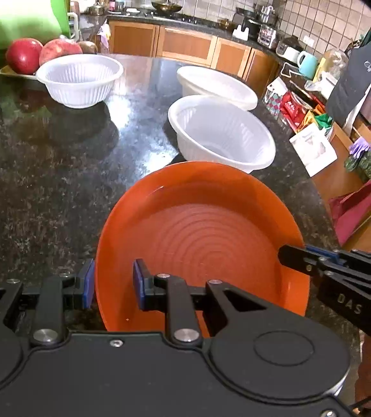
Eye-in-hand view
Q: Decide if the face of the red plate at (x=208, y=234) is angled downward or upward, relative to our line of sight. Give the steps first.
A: Normal (right, down, forward): [0.30, -0.41, -0.86]
Result: Up.
